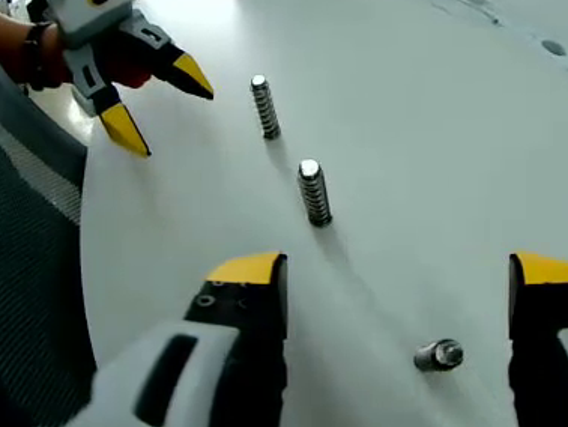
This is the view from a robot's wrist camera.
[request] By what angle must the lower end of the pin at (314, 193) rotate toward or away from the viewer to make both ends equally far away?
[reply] Turn it toward the viewer by 55°
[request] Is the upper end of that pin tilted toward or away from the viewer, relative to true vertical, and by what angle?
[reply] Away by 2°
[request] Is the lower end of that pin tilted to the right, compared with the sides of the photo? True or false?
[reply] True
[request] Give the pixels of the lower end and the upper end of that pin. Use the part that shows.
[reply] (323, 226) and (306, 159)
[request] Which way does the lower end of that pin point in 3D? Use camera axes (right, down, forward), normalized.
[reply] [0.21, 0.52, 0.83]
